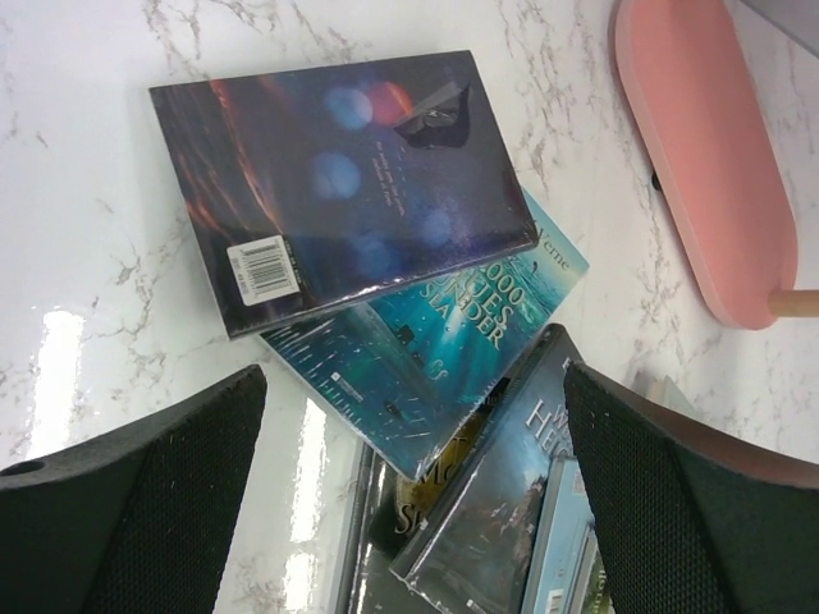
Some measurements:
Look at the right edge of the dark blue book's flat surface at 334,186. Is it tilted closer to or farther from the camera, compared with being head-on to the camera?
Farther from the camera.

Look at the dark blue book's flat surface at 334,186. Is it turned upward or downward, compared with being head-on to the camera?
Upward.

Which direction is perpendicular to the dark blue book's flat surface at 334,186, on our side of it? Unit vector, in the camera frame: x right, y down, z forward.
x=0.32, y=-0.16, z=-0.93

